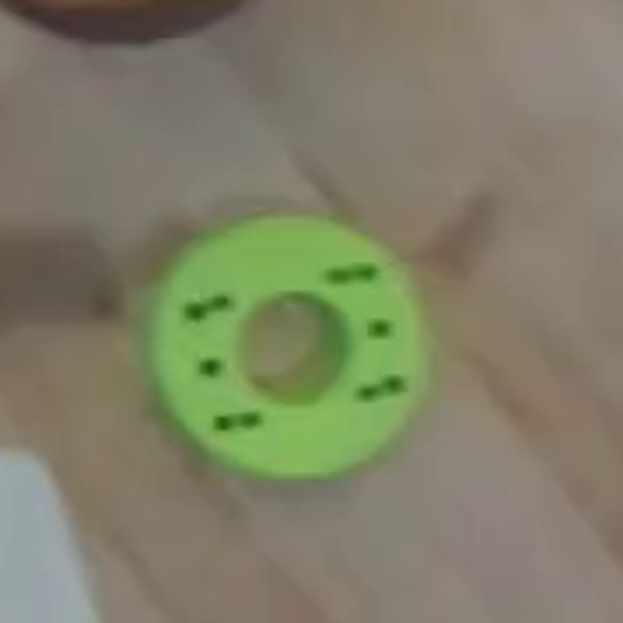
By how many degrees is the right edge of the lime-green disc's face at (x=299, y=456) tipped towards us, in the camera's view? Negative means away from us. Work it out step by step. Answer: Normal (right, down, forward): x=0.41, y=0.03, z=-0.91
Result: -24
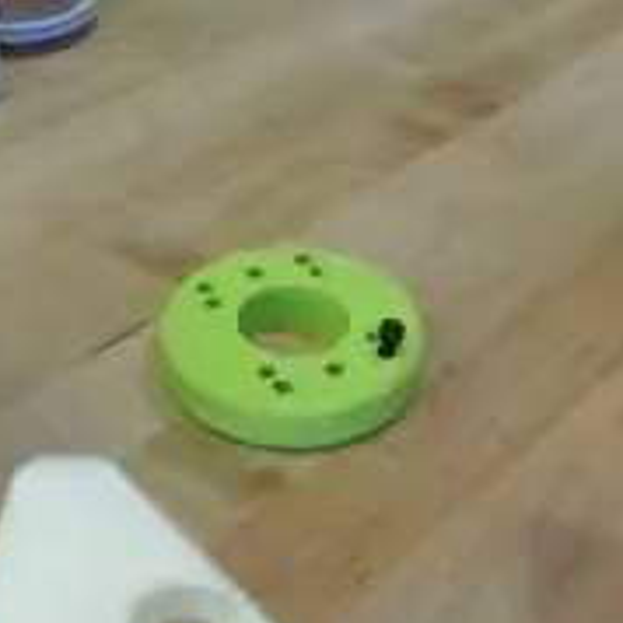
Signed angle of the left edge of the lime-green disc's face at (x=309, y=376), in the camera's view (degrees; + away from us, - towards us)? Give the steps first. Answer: Normal (right, down, forward): x=0.03, y=-0.77, z=-0.64
Result: -2
